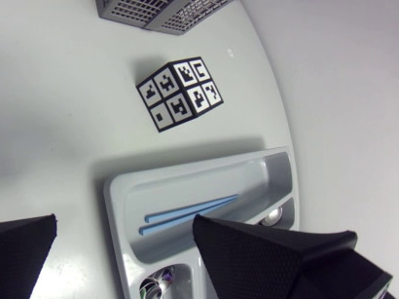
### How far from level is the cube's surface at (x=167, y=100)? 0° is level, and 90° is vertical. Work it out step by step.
Normal (right, down, forward): x=-0.53, y=0.40, z=-0.74
Up: x=0.74, y=-0.19, z=-0.65
Result: 89 degrees

